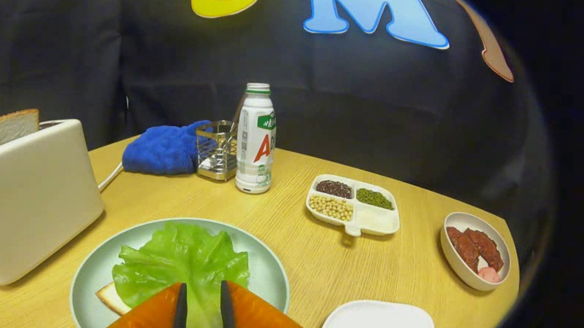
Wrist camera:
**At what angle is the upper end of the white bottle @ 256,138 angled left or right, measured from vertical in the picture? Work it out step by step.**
Ends: upper 256,83; lower 253,193
Result: 2 deg right

